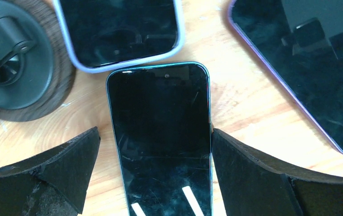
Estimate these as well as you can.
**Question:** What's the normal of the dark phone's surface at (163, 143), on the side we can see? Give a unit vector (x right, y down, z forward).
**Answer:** x=0.01, y=0.26, z=-0.97

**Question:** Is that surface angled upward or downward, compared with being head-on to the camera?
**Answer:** downward

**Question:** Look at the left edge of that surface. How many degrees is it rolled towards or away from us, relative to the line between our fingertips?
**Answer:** away from us by 4°

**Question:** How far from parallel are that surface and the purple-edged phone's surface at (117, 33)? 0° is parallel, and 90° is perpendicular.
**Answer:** 4°

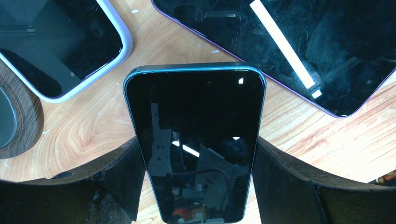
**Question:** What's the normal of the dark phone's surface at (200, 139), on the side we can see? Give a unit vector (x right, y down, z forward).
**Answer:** x=-0.04, y=0.51, z=-0.86

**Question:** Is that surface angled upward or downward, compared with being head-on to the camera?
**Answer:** downward

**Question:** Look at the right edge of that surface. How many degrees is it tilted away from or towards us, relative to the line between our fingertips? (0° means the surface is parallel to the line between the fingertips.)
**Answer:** towards us by 2°

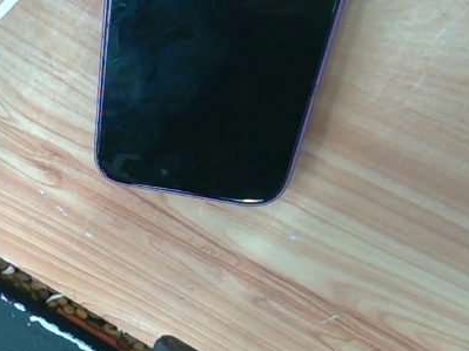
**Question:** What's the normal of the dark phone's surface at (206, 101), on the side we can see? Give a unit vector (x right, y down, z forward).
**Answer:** x=-0.07, y=0.33, z=-0.94

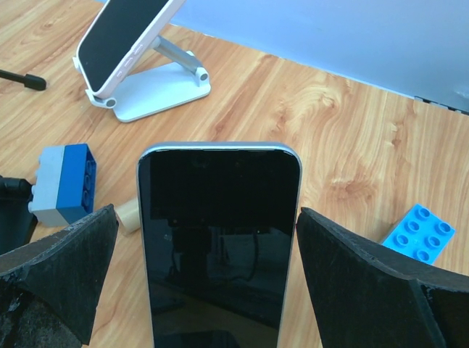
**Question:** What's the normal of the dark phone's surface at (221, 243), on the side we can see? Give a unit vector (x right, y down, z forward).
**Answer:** x=0.06, y=0.38, z=-0.92

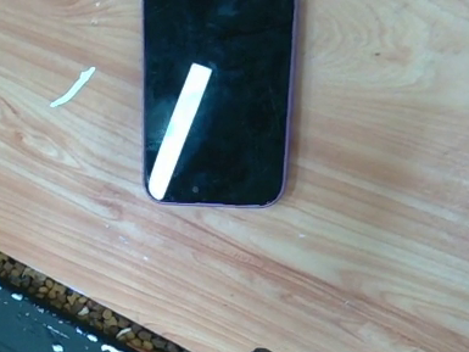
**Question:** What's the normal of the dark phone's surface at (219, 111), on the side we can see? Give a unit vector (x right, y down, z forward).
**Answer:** x=-0.21, y=0.06, z=-0.98

